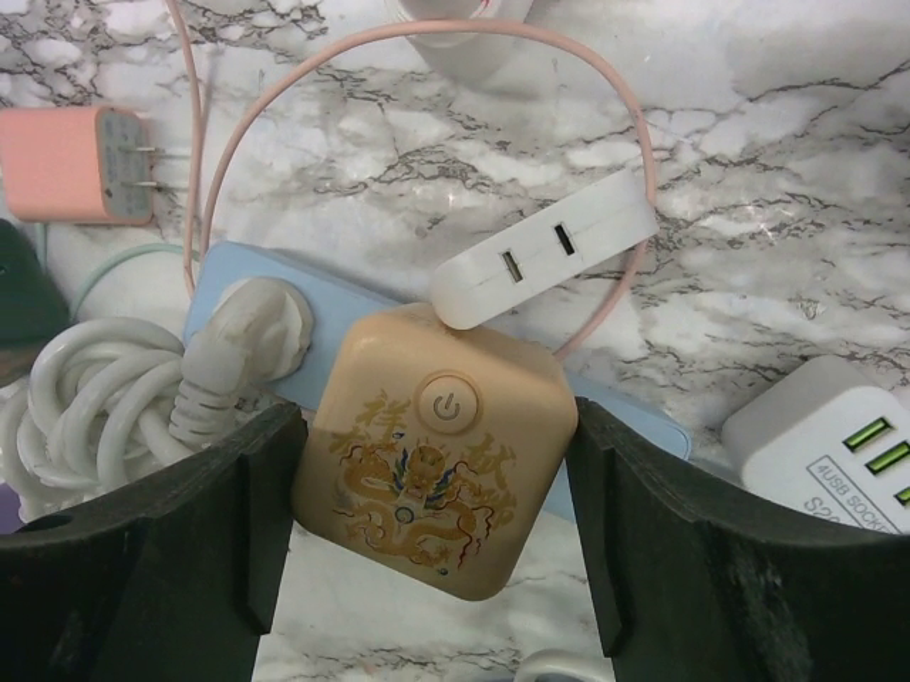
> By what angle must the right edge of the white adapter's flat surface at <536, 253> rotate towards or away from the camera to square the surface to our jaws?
Turn it 13 degrees away from the camera
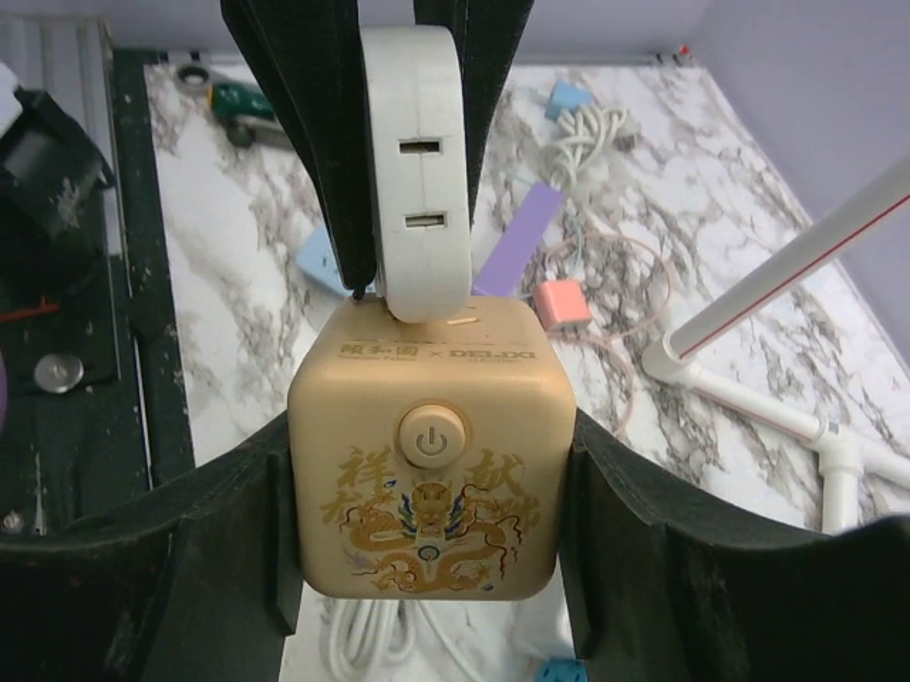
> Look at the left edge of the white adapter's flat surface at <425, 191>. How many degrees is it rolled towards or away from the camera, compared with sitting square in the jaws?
13 degrees towards the camera
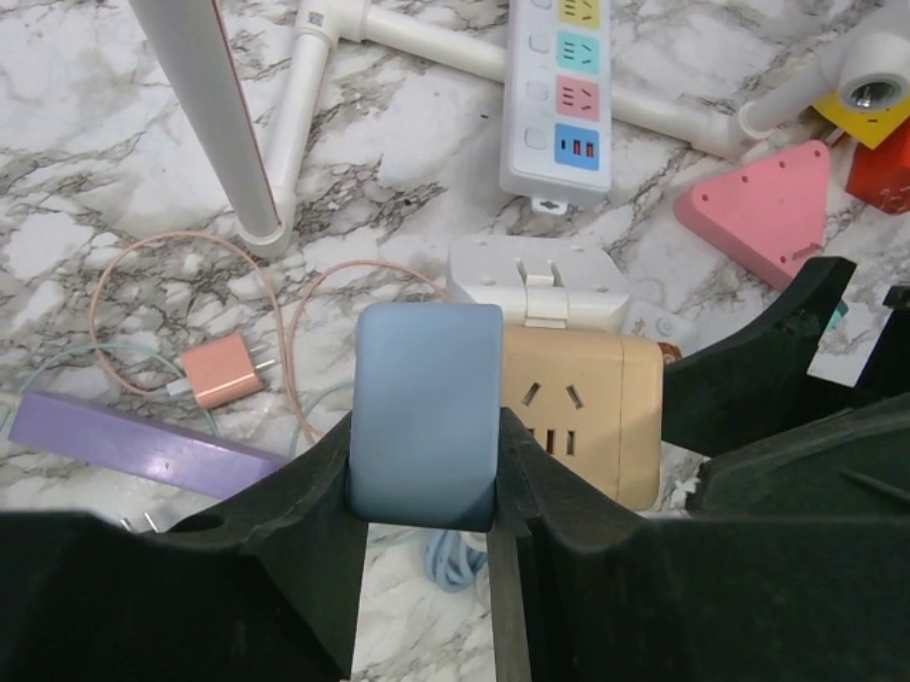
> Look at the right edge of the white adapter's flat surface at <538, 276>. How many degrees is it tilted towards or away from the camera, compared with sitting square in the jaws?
5 degrees away from the camera
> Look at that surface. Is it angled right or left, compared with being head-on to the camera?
Right
